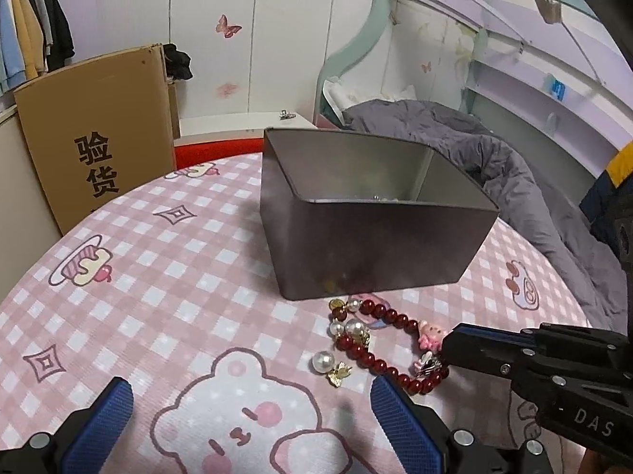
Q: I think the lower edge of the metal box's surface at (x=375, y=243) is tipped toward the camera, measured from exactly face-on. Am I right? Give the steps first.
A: Normal (right, down, forward): (0.28, 0.64, -0.72)
Result: no
